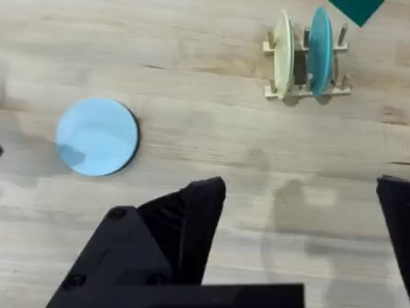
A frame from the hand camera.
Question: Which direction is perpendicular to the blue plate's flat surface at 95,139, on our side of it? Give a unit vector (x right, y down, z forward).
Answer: x=-0.25, y=-0.11, z=-0.96

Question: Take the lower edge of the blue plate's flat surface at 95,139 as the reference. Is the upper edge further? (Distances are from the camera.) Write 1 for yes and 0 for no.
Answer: 1

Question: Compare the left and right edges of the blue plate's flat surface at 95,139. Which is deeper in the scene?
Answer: The left edge

